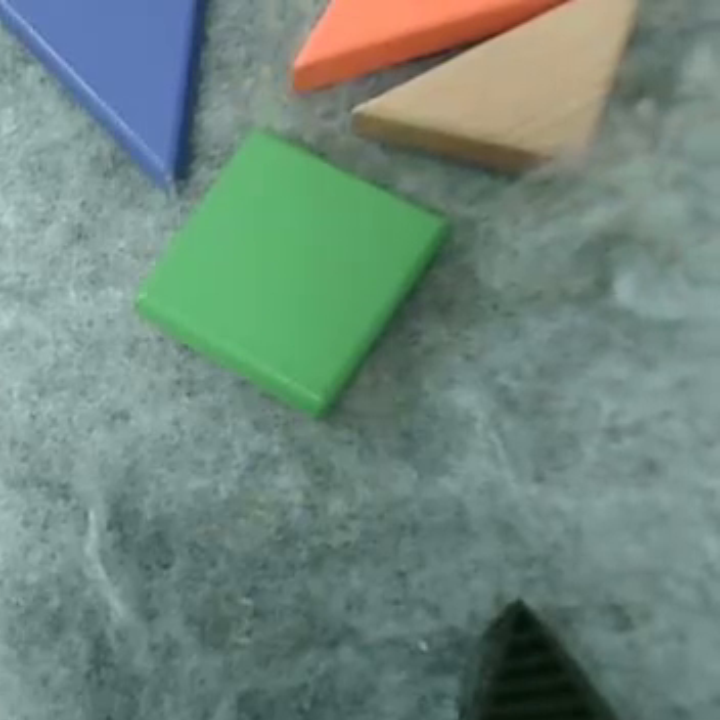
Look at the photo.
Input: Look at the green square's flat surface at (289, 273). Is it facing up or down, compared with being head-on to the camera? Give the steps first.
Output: Normal (right, down, forward): (0.07, -0.31, -0.95)
Result: Up.
